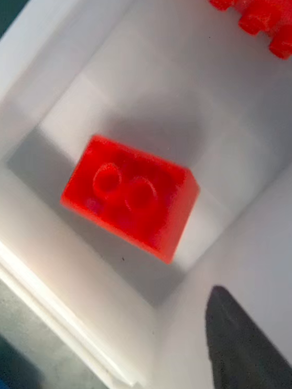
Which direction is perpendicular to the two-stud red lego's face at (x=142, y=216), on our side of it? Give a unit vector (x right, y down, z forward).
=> [-0.13, -0.09, -0.99]
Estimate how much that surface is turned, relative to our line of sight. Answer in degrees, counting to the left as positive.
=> 8
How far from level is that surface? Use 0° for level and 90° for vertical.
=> 23°
